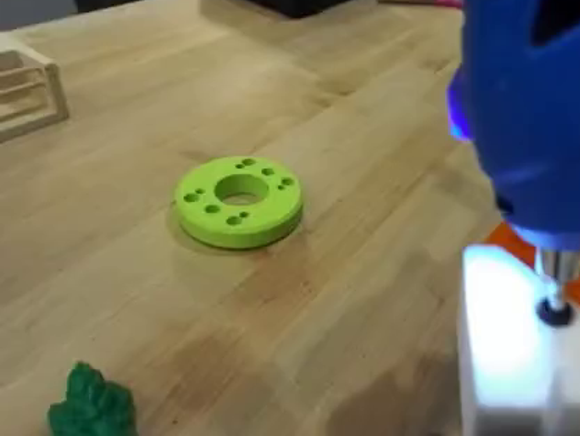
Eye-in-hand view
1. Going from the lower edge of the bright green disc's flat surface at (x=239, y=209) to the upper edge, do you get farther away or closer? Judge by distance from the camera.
Farther away.
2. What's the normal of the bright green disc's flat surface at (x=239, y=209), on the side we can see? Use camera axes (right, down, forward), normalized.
x=0.02, y=-0.73, z=-0.68
